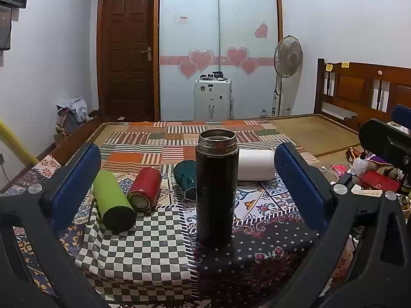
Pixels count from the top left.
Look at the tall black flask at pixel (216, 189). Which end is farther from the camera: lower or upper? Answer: Lower.
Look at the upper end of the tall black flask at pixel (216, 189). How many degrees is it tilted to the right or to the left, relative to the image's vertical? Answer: Right by 2°.
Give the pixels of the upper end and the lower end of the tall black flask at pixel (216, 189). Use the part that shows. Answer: (217, 128) and (212, 249)
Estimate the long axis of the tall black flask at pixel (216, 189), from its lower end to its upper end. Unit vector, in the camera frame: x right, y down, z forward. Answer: x=0.00, y=-0.92, z=-0.39
